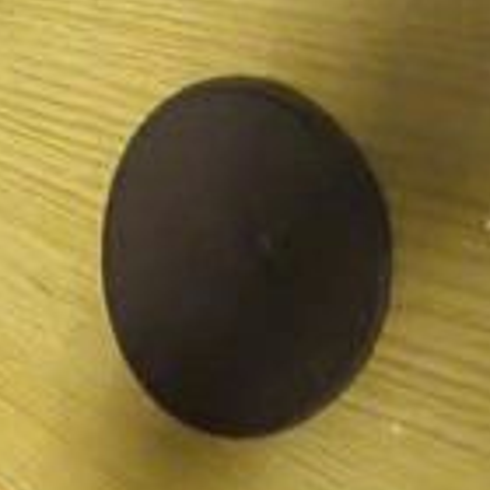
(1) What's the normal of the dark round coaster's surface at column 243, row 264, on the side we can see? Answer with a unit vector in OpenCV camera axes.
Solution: [-0.68, 0.13, -0.72]
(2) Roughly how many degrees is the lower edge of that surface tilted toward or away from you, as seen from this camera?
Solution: away by 11°
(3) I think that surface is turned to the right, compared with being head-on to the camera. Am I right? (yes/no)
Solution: no
